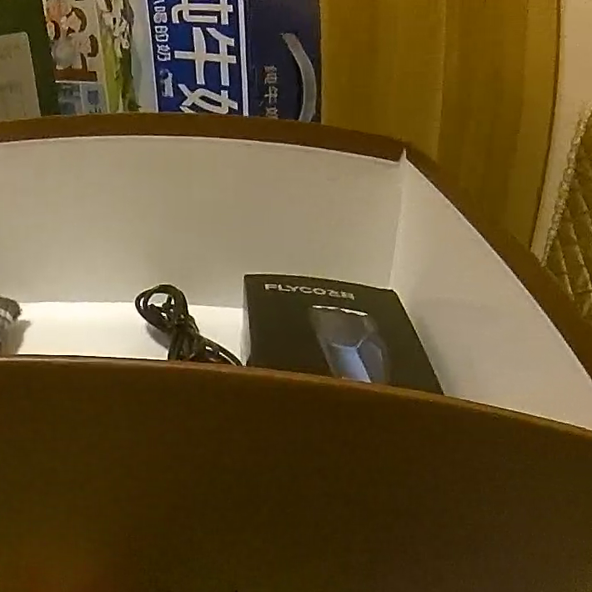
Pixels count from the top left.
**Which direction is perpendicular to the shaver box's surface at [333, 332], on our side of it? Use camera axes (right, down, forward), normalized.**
x=0.11, y=-0.89, z=-0.45

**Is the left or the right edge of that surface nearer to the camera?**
The left edge

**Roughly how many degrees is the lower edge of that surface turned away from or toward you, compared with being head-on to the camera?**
60 degrees toward me

